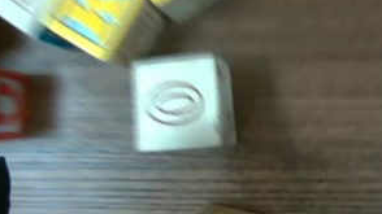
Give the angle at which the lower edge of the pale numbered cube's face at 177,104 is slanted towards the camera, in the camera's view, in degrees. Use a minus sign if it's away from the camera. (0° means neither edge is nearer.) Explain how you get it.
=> Normal (right, down, forward): [-0.23, -0.03, -0.97]
Result: 2
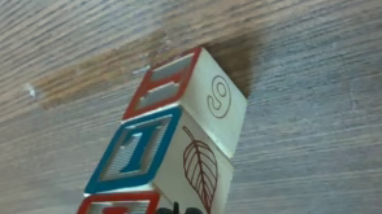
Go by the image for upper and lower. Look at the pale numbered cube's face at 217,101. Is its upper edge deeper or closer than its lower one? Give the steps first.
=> Normal (right, down, forward): [0.76, -0.26, -0.60]
Result: deeper
